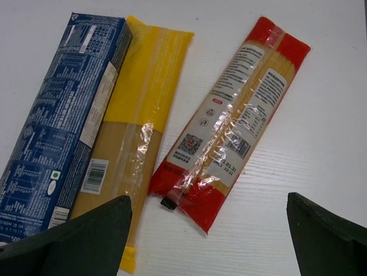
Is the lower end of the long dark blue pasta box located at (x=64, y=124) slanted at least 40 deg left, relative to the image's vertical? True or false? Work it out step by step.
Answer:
Ends: lower (x=21, y=244); upper (x=106, y=8)
Result: false
